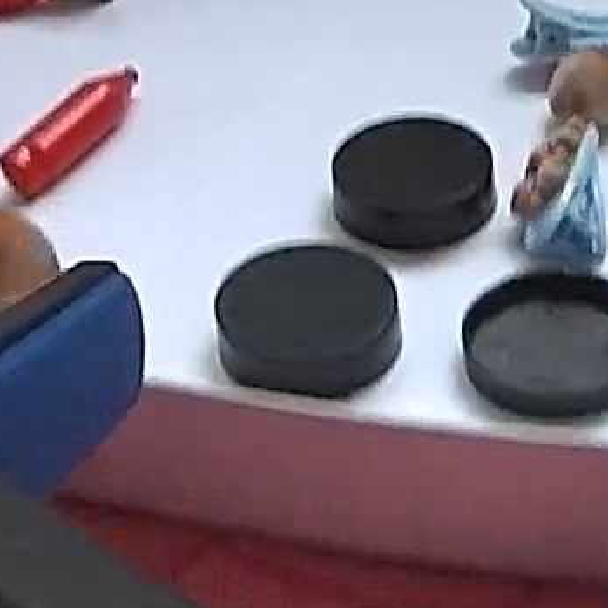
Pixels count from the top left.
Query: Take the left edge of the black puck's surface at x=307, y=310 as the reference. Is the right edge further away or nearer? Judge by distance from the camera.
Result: Nearer
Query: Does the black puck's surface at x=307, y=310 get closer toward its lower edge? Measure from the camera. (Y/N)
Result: Y
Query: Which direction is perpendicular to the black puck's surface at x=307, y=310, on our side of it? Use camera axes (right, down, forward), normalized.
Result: x=-0.11, y=-0.71, z=-0.69
